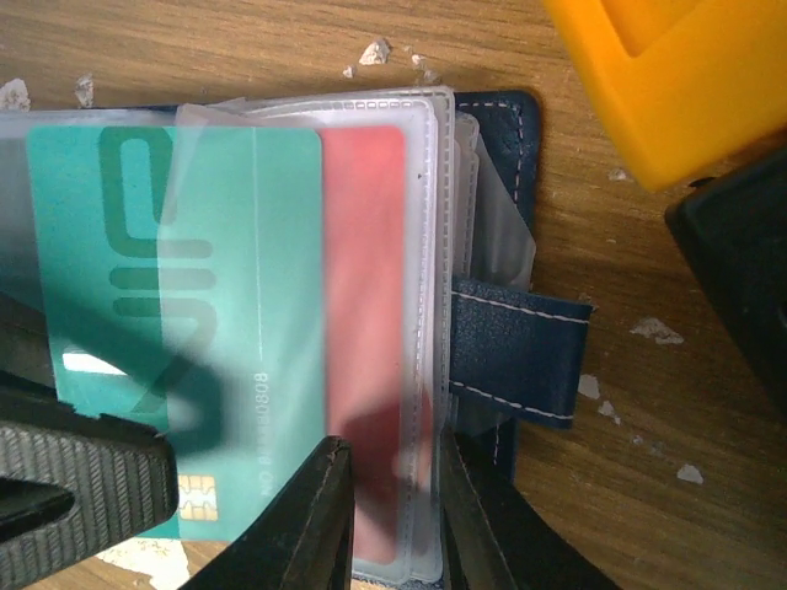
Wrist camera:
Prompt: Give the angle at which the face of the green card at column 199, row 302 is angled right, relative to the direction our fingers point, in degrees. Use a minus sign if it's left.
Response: -4

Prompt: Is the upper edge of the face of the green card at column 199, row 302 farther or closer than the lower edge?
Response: Closer

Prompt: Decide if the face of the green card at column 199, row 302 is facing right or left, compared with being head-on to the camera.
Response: Left

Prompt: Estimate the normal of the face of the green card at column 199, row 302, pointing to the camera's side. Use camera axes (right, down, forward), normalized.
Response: (-0.08, 0.22, -0.97)

